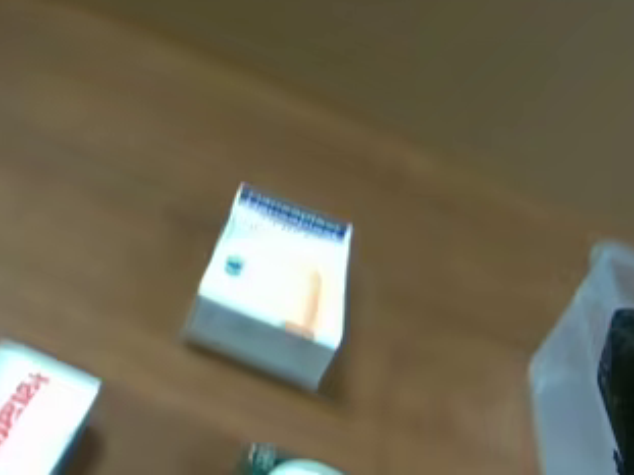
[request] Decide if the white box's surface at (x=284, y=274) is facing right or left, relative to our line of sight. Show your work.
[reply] Normal (right, down, forward): x=0.38, y=-0.71, z=-0.59
Result: Right
